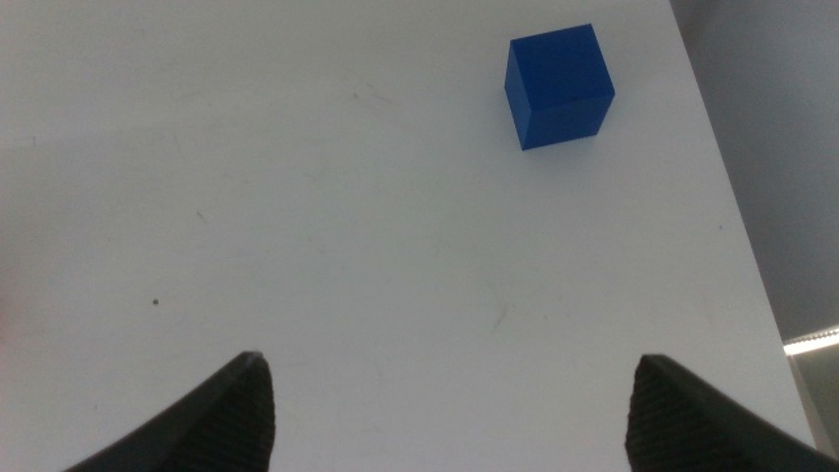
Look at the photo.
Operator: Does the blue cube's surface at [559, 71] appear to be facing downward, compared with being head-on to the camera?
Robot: no
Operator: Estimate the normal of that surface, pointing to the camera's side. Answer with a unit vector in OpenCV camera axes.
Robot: [-0.07, -0.33, -0.94]
